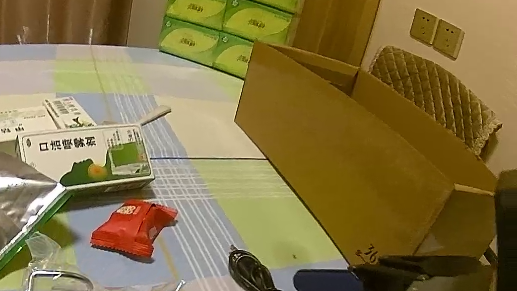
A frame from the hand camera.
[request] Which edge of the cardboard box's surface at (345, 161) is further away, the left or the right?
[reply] The left edge.
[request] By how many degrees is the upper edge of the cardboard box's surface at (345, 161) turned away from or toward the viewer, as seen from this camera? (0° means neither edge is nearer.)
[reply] 2° away from the viewer.
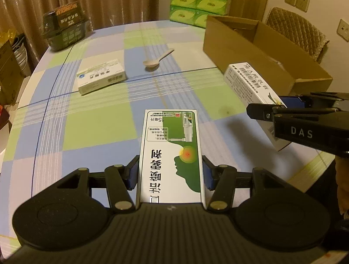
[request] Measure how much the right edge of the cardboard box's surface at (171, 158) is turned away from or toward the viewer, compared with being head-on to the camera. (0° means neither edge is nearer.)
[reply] 0°.
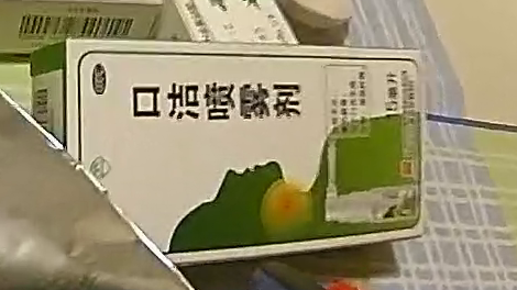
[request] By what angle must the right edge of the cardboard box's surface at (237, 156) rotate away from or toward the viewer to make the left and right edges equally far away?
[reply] Turn it 30° toward the viewer.
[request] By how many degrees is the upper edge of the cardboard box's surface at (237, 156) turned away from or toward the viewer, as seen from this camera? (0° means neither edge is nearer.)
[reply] 0°.
